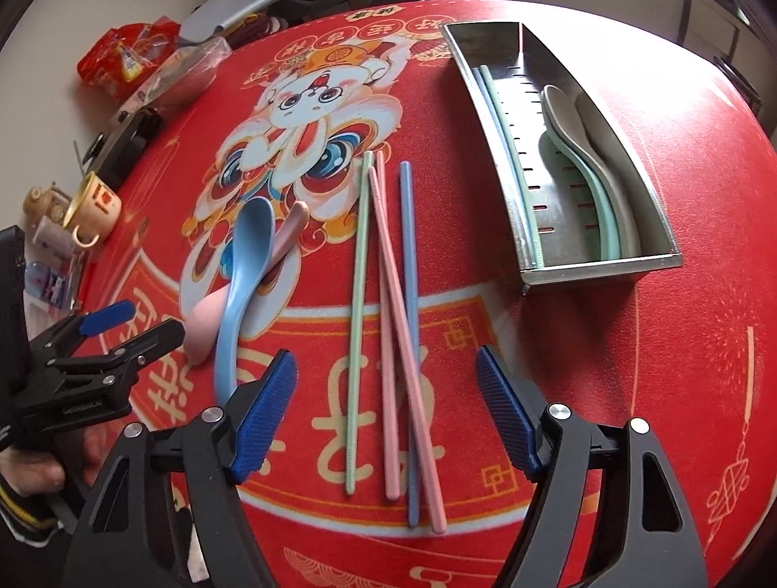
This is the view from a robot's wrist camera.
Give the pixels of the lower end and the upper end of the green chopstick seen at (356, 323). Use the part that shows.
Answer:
(350, 494) and (368, 150)
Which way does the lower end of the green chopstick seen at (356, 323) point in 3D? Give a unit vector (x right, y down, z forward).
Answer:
(-0.03, 0.96, -0.29)
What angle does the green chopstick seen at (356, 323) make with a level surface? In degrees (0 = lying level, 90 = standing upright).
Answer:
1 degree.
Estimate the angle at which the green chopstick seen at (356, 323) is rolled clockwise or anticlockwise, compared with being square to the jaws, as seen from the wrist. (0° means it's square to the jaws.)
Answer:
Clockwise by 2 degrees.
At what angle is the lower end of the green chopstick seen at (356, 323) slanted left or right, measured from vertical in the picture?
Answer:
Left by 3 degrees.
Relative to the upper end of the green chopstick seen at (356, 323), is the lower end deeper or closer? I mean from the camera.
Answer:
Closer.
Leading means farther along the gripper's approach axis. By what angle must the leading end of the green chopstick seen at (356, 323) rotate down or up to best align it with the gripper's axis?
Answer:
Turn it down by 55 degrees.
